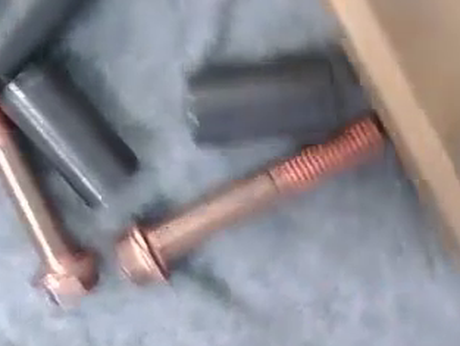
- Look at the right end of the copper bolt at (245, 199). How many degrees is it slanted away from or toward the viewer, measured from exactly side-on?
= toward by 4°
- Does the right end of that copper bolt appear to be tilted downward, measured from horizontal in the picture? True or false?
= false
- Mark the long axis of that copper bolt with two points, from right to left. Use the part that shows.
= (382, 130) and (119, 263)
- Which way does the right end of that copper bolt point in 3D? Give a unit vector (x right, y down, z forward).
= [0.89, -0.45, -0.07]
